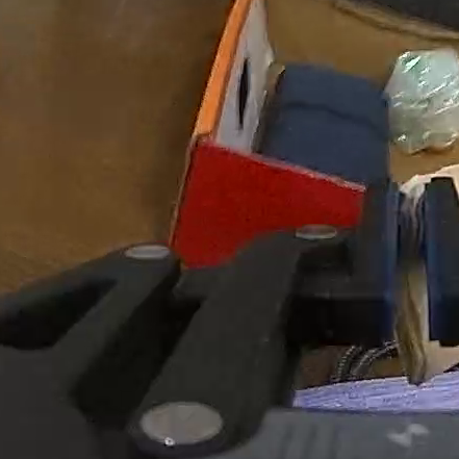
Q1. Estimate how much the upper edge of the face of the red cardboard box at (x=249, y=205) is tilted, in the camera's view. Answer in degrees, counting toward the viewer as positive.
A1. 36

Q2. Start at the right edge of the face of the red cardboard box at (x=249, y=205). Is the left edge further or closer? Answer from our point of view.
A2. further

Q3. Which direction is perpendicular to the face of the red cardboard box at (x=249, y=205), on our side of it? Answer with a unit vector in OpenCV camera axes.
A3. [-0.17, 0.61, -0.78]

